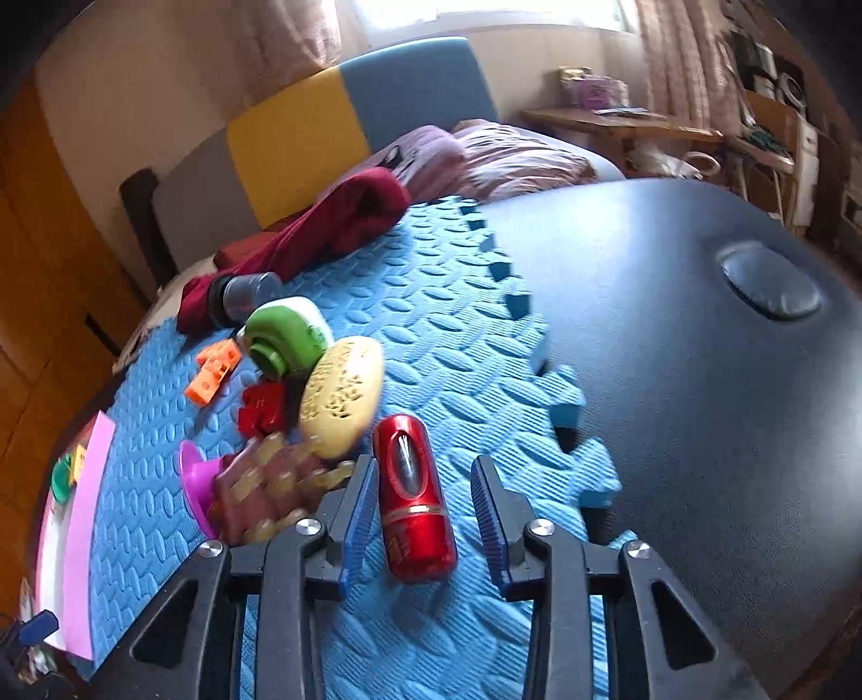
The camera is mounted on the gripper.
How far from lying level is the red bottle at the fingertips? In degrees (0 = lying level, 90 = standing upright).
2°
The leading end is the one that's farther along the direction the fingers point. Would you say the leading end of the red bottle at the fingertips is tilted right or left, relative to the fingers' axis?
left
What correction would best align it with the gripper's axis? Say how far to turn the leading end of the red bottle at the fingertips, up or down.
turn it down by 33°
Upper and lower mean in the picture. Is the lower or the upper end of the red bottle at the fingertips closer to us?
lower
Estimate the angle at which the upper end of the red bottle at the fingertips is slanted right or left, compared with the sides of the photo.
left by 9°
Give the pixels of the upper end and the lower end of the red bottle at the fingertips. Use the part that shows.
(x=399, y=413) and (x=426, y=580)
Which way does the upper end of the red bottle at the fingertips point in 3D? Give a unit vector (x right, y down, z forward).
[-0.18, -0.68, 0.71]
